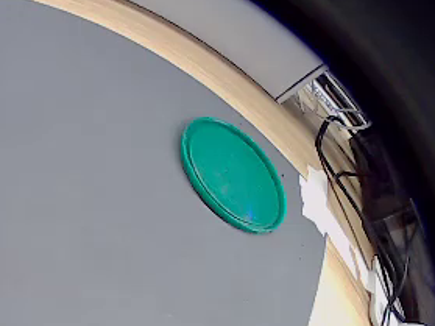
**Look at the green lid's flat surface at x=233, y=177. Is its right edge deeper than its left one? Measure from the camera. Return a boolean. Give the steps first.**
Normal (right, down, forward): x=0.54, y=-0.46, z=-0.71
Result: true

